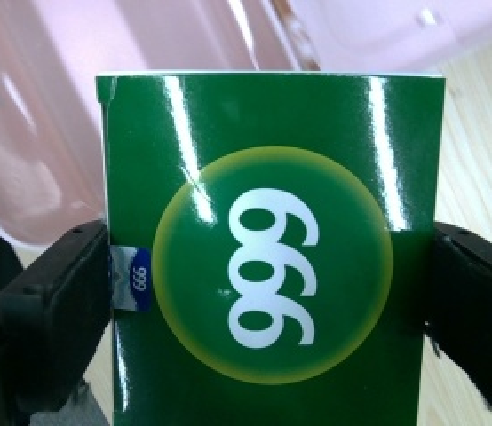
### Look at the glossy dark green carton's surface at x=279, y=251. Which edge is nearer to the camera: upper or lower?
upper

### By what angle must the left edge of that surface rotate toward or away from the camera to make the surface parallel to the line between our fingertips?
turn it toward the camera by 1 degree

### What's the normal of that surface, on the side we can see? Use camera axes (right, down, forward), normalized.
(0.03, 0.14, -0.99)

